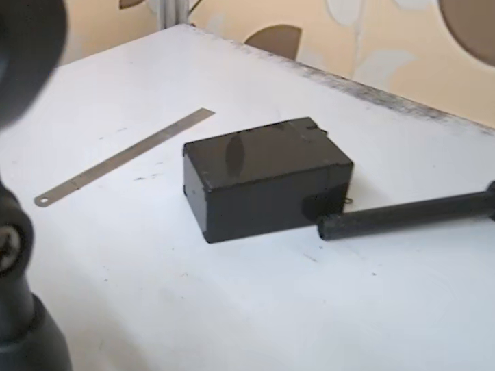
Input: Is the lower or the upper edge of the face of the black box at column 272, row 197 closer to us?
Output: upper
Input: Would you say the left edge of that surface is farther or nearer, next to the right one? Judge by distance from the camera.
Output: nearer
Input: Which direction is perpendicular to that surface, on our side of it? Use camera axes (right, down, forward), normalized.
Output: (0.35, 0.45, -0.82)
